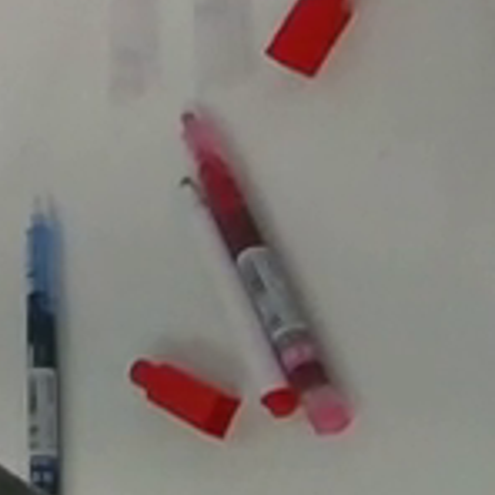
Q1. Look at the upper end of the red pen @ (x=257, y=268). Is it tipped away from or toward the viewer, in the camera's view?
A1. away from the viewer

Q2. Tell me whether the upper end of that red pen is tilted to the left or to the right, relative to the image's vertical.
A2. to the left

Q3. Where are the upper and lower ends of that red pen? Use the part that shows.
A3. (x=184, y=113) and (x=335, y=433)

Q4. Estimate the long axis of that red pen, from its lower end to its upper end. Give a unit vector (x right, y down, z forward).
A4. [-0.33, -0.78, 0.54]

